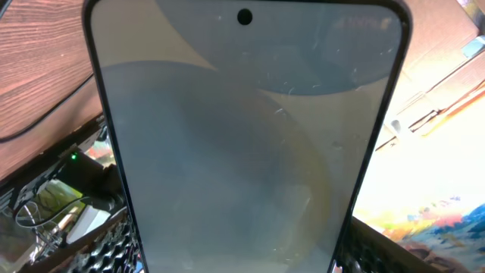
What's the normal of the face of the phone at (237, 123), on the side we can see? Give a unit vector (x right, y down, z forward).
(-0.05, 0.43, -0.90)
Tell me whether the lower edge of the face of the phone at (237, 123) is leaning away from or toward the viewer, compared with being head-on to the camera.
Away
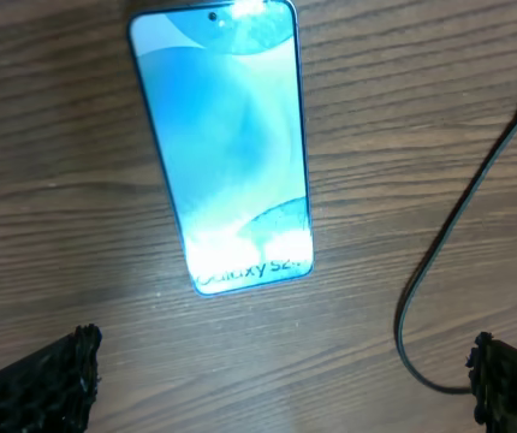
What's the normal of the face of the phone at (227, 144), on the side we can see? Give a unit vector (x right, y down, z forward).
(0.14, 0.47, -0.87)
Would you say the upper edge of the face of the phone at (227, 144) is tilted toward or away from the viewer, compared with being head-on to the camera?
Toward
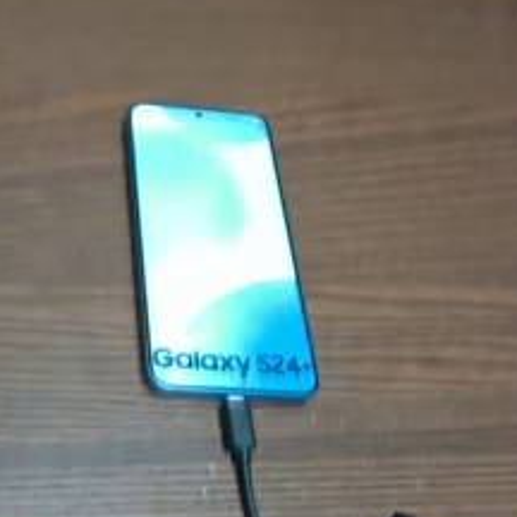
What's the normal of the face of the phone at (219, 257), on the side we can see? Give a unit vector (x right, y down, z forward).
(0.35, -0.52, -0.78)
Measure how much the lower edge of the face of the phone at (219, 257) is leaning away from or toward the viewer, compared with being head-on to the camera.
Toward by 33°
